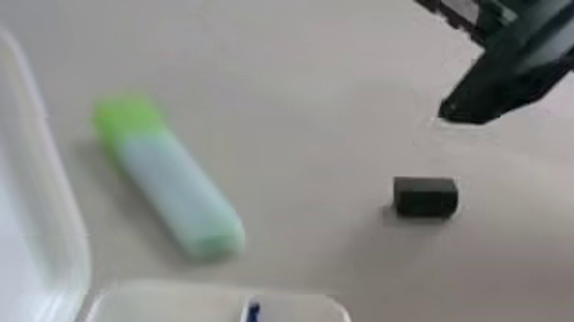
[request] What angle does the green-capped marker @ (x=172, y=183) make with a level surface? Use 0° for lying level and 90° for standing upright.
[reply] 5°
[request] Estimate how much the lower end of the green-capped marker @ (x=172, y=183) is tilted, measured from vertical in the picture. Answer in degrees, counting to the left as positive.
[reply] -37
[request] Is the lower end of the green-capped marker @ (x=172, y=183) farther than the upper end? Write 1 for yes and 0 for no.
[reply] 0
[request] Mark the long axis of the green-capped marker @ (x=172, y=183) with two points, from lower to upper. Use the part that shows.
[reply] (x=230, y=258) and (x=106, y=97)
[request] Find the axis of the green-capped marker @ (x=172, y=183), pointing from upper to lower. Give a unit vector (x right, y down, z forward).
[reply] [0.43, 0.51, -0.74]
